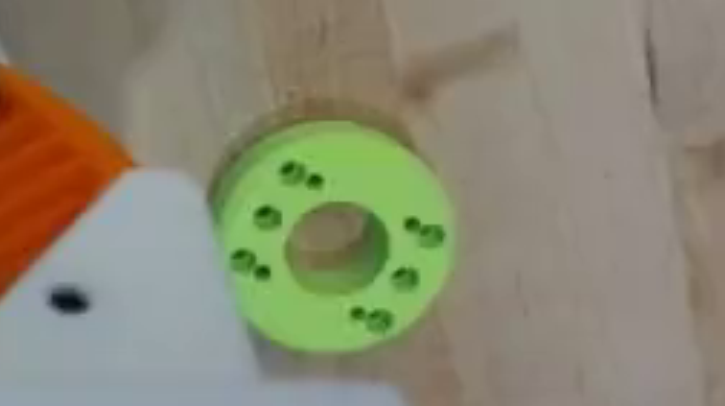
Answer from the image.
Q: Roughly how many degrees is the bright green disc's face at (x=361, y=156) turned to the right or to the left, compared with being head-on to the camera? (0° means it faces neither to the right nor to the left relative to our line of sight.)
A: To the right by 21°.
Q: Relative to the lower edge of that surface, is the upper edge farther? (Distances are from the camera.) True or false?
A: False.
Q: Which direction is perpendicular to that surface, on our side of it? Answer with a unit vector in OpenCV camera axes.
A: [0.33, 0.37, -0.87]
